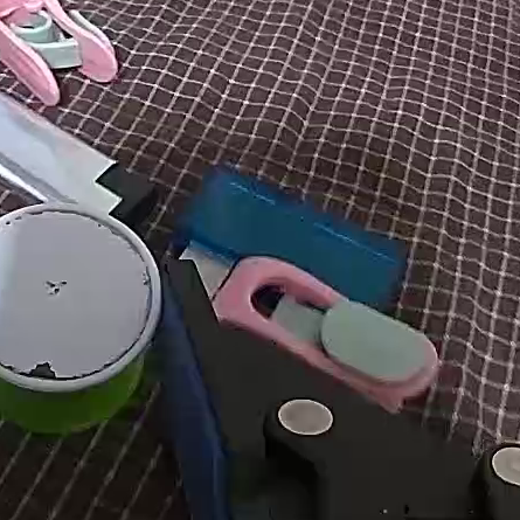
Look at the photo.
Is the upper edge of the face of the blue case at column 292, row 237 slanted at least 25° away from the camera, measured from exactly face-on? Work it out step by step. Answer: Normal (right, down, forward): [0.13, -0.54, -0.83]
Result: Yes
